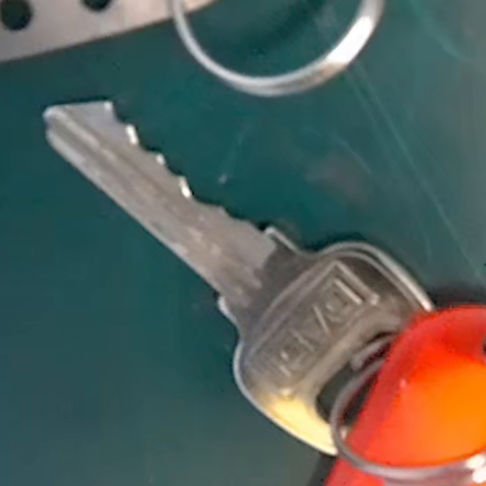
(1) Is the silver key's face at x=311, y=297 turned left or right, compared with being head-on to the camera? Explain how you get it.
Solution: Normal (right, down, forward): [-0.28, 0.27, -0.92]
Result: left
